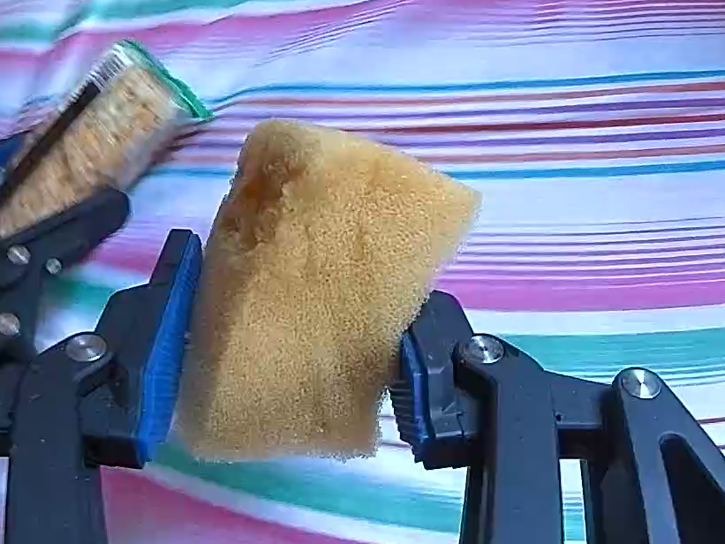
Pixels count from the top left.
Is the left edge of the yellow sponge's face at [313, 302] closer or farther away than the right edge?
Farther away.
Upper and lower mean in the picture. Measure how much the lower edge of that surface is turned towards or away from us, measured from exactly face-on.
2° towards.
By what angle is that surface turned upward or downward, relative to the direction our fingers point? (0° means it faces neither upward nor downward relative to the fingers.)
38° up.
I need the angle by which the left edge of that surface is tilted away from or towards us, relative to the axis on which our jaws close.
21° away.
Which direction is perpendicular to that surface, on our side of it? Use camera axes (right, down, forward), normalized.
(-0.21, -0.08, -0.97)
